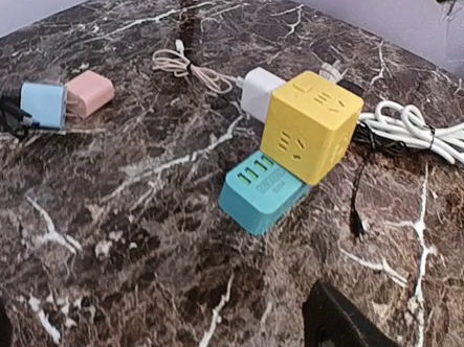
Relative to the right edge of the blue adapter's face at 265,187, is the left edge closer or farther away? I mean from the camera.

Closer.

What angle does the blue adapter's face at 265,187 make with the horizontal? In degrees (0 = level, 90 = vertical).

1 degree.

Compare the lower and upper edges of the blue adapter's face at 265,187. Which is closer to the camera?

Lower.

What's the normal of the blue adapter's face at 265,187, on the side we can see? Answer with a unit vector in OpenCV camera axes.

x=0.18, y=-0.64, z=-0.75

